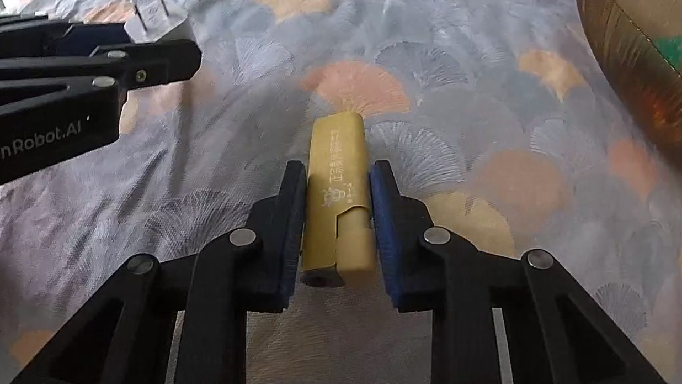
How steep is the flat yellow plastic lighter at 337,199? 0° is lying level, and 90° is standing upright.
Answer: 16 deg.
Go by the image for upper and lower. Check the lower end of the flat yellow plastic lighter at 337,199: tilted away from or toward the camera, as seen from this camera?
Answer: Toward.
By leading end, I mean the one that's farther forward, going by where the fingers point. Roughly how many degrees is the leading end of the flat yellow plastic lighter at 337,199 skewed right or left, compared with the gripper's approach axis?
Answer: Right by 1 deg.
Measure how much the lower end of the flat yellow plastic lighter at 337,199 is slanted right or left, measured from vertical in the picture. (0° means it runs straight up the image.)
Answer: 0 deg.
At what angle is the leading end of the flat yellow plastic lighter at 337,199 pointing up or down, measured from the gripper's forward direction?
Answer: Up by 16 deg.
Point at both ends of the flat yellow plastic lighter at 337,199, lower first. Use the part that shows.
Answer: 337,286 and 337,110
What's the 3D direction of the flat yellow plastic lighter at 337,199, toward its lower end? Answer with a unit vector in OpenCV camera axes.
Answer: (0.01, 0.76, -0.65)
